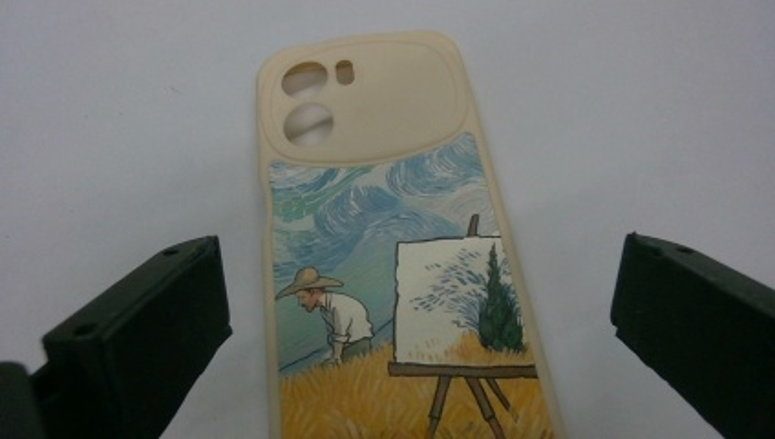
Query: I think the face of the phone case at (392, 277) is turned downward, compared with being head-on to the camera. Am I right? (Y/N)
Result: N
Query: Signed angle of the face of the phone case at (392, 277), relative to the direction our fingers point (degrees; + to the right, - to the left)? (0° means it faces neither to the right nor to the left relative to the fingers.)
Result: -3
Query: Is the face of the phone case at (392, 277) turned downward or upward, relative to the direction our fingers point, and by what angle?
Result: Upward by 42°
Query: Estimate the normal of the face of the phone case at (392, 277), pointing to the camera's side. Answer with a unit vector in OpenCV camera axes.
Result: [-0.04, -0.41, -0.91]
